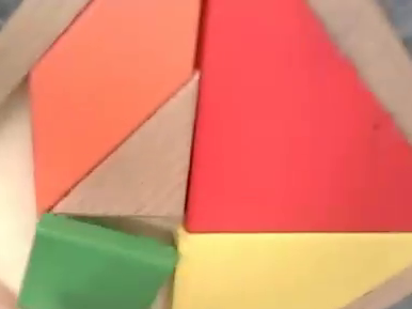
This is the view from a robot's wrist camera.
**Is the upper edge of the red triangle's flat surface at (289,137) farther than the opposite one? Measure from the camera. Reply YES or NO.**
NO

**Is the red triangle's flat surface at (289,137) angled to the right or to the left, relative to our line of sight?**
To the right

